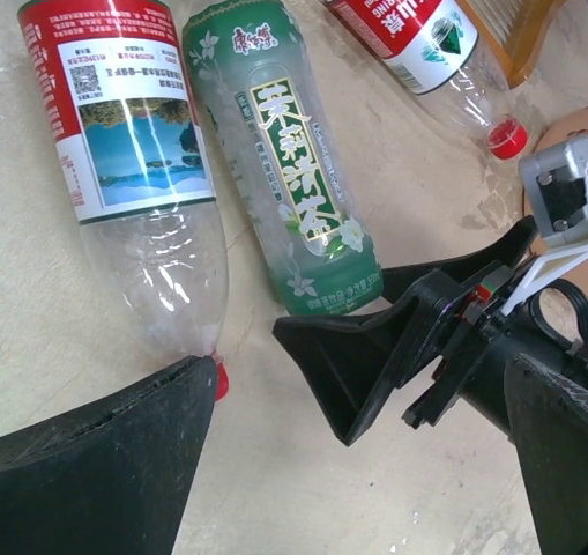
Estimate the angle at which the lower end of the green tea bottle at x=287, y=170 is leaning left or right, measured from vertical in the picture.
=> Right by 21 deg
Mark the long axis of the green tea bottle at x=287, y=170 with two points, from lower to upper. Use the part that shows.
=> x=342, y=314 and x=222, y=1
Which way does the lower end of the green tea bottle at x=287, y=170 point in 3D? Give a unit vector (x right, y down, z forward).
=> [0.36, 0.92, 0.17]
